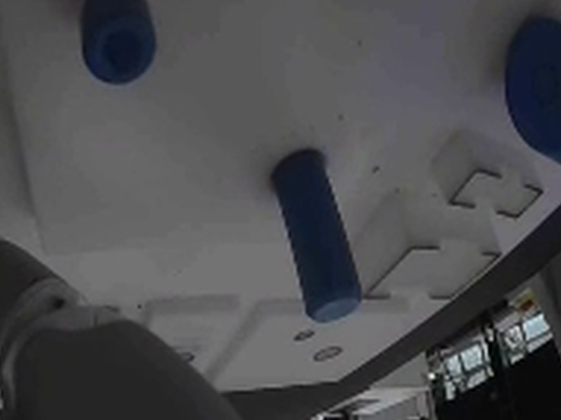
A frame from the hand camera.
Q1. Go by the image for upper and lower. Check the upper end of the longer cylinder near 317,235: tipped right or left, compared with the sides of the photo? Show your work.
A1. Ends: upper 290,155; lower 340,318
Result: left

